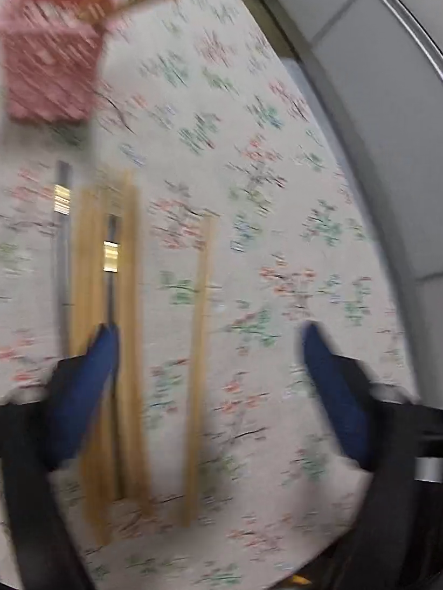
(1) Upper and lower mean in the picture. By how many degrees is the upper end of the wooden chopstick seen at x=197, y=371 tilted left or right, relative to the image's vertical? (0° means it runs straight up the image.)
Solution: right by 3°
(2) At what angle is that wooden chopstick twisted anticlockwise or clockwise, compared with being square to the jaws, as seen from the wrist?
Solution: clockwise by 4°
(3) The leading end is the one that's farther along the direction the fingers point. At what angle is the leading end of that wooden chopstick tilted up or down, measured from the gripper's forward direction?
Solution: up by 55°
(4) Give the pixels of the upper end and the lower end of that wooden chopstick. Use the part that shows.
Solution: x=207, y=214 and x=189, y=525
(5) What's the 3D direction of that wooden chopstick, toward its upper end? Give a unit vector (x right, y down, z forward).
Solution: (0.04, -0.98, 0.20)
